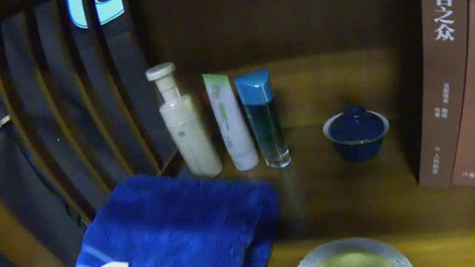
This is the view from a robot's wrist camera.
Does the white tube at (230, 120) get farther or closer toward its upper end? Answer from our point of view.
closer
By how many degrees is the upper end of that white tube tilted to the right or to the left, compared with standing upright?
2° right
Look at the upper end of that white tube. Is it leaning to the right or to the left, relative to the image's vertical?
left
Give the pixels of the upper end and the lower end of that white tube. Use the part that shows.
(213, 71) and (250, 168)
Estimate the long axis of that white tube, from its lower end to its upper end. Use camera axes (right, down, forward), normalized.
(-0.31, -0.86, -0.41)
